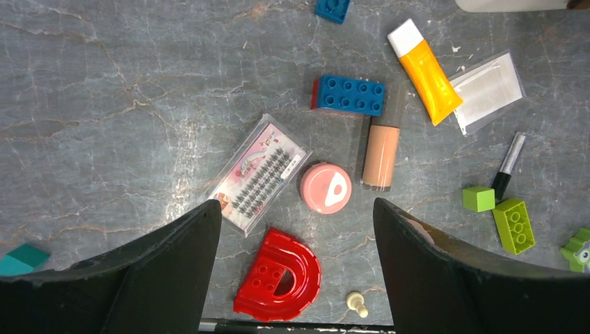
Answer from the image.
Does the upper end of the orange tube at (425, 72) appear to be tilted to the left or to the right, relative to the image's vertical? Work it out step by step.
Ends: upper (399, 26); lower (450, 118)
Result: to the left
